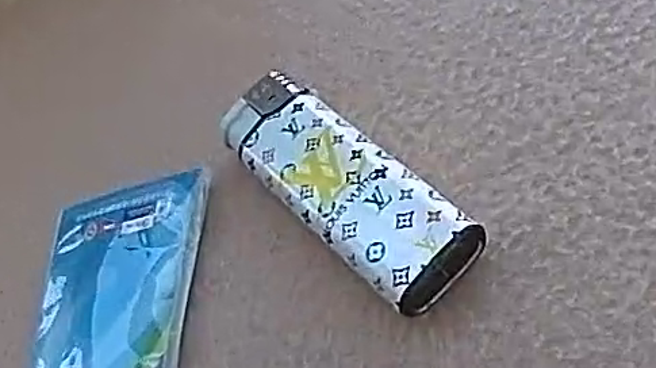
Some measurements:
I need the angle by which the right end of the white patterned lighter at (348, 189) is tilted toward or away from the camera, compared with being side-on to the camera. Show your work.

Ends: right (452, 287); left (244, 92)
Axis, left to right (right, down, forward): [0.50, 0.48, -0.72]
Result: 47 degrees toward the camera.

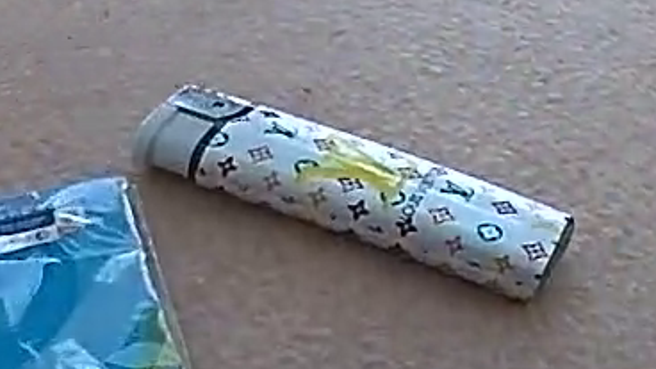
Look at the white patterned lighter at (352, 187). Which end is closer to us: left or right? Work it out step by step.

Ends: left (144, 117); right (557, 268)
Axis, right to left (right, down, forward): [-0.90, -0.35, 0.28]
Result: The right end.

